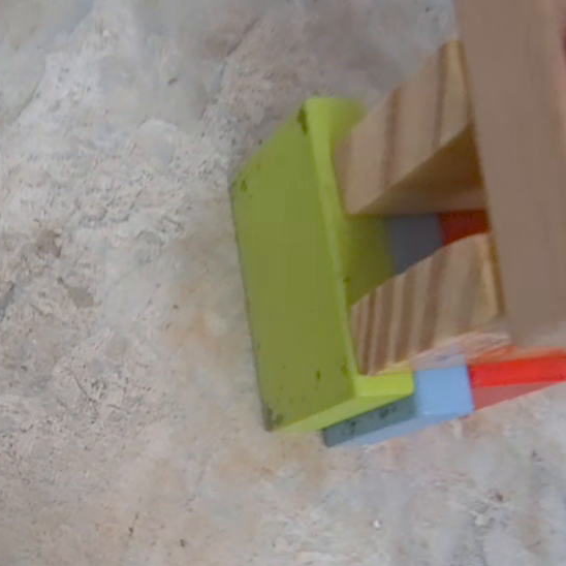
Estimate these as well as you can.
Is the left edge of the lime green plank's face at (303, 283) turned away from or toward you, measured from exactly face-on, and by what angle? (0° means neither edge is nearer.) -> away by 51°
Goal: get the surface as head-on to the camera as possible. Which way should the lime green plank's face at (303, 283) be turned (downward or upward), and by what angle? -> turn it down by 4°
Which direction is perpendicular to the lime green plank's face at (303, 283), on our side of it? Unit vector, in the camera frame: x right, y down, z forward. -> [-0.79, -0.04, -0.61]
